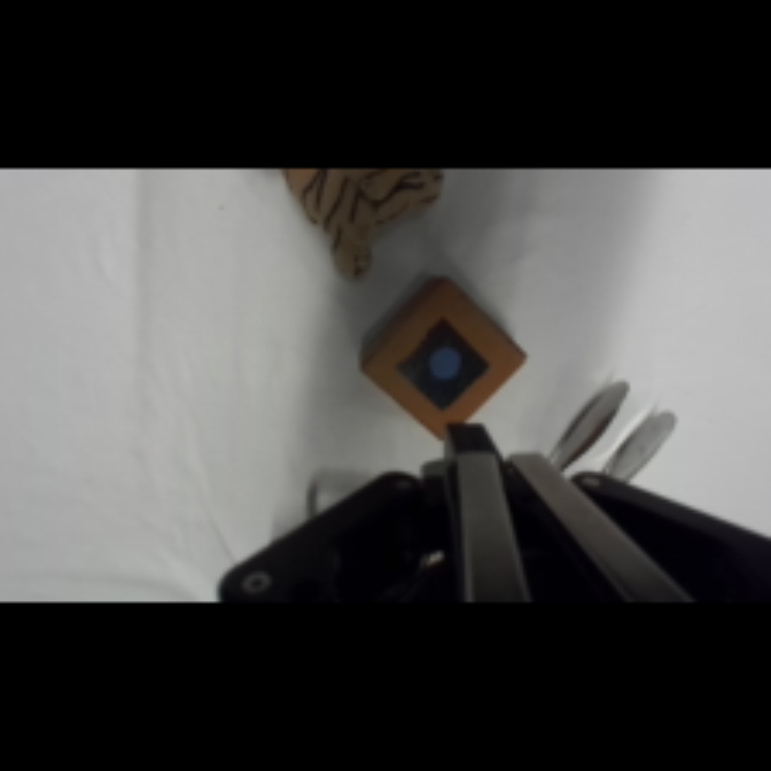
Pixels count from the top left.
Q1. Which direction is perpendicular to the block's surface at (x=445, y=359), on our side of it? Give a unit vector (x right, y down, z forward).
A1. [0.07, 0.24, -0.97]

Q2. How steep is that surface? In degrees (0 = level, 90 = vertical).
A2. 1 degree

